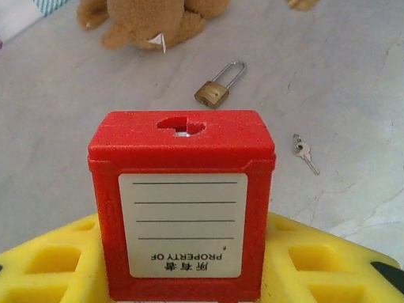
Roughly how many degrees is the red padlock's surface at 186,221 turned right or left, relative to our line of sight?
0°

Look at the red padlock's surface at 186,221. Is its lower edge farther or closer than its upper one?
farther

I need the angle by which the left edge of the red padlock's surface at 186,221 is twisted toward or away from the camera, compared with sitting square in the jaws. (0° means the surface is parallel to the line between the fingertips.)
1° away

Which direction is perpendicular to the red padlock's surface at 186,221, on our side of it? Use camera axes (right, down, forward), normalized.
x=0.05, y=0.43, z=-0.90

